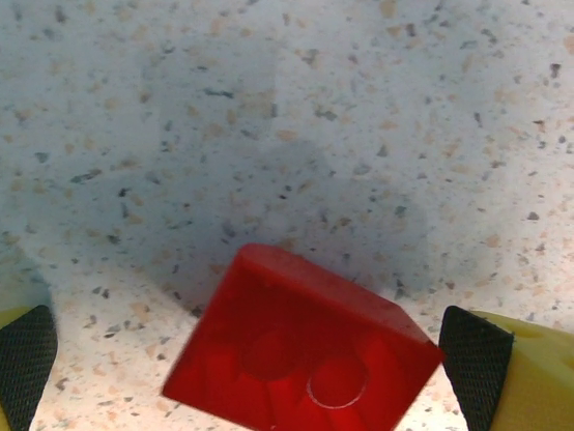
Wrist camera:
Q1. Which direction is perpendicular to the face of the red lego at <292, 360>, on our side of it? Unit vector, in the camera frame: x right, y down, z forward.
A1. (0.15, 0.29, -0.95)

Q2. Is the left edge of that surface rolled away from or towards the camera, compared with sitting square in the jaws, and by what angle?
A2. towards the camera by 4 degrees

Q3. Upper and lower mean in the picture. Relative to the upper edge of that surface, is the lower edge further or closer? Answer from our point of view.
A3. further

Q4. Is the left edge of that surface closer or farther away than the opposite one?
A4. closer

